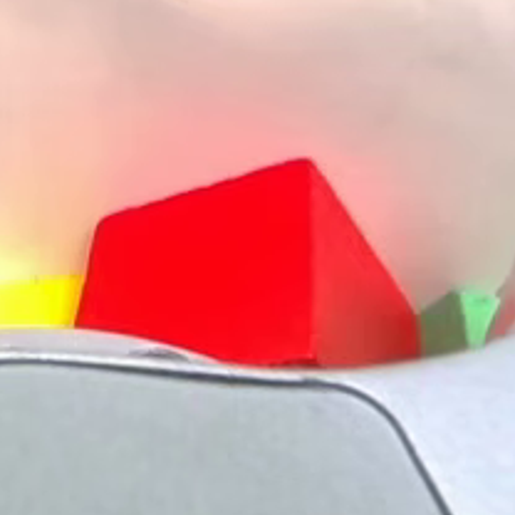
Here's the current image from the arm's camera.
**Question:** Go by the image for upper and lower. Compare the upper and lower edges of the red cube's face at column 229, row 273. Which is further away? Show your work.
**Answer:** Normal (right, down, forward): x=-0.42, y=-0.61, z=-0.67
Result: upper

